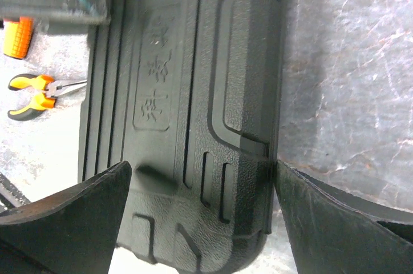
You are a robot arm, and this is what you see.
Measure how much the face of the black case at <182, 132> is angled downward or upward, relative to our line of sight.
6 deg up
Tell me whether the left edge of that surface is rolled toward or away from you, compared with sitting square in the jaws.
Away
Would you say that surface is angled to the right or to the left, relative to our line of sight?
Left
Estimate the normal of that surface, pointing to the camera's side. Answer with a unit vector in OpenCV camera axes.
(-0.45, -0.07, -0.89)
